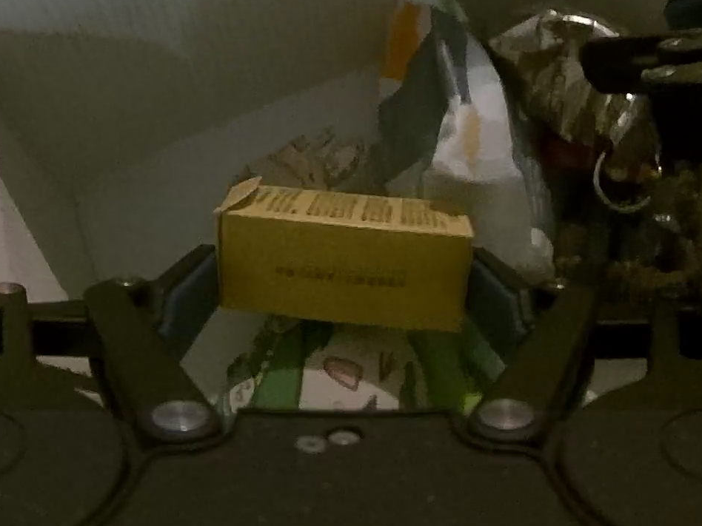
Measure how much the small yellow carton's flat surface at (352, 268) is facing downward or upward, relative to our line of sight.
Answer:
down by 20 deg
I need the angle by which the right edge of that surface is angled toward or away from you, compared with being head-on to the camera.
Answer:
toward by 8 deg
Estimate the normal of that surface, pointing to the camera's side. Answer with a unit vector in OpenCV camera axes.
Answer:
x=-0.13, y=0.34, z=-0.93
